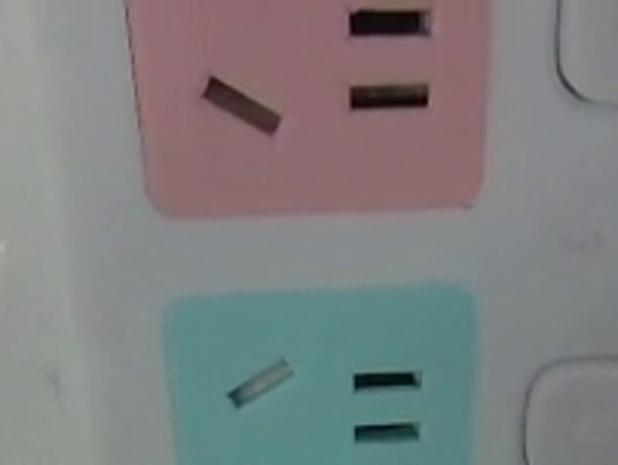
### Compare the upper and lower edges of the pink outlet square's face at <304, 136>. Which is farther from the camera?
lower

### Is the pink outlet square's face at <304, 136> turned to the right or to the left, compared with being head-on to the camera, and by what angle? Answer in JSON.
{"direction": "right", "degrees": 1}

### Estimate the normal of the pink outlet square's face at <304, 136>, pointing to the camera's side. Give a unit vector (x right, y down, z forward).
(0.01, 0.36, -0.93)

